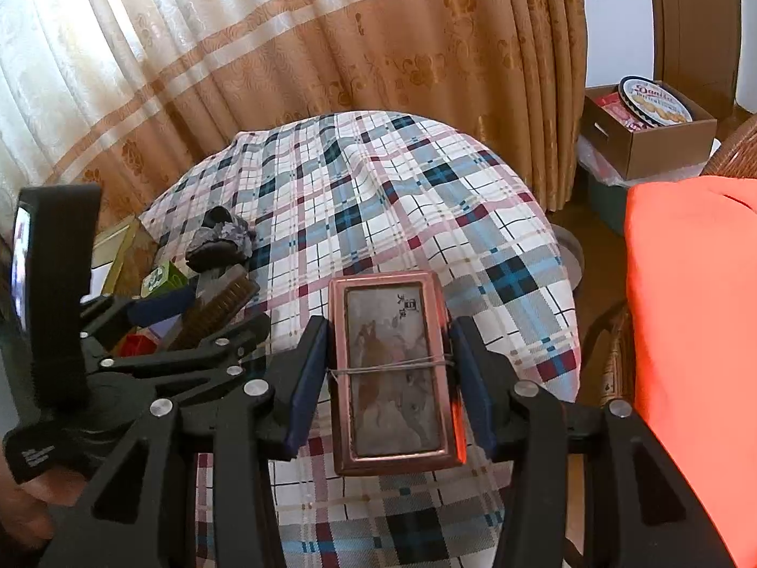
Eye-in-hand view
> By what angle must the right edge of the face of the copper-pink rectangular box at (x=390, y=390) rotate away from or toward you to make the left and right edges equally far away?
Turn it away from me by 2°
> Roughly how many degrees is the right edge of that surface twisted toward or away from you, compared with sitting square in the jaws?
Toward by 3°
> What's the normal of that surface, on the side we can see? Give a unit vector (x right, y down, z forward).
x=-0.07, y=-0.41, z=-0.91
